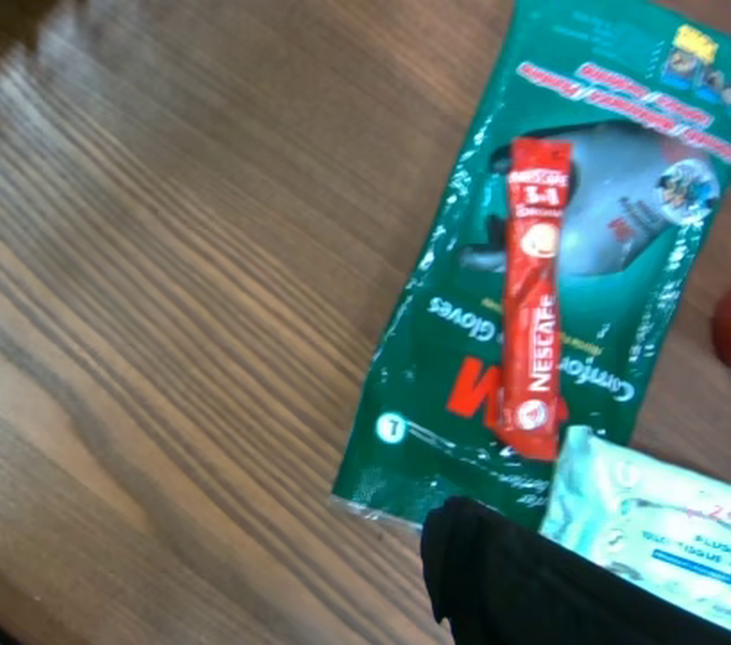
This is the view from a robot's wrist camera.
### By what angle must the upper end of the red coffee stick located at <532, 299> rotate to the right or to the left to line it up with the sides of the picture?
turn it 1° to the left

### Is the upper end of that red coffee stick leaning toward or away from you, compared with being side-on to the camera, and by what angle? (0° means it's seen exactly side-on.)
8° away from me

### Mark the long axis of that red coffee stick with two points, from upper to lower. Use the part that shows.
<535, 137> and <528, 458>

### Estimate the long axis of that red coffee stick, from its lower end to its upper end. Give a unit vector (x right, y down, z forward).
[0.04, -0.99, 0.09]

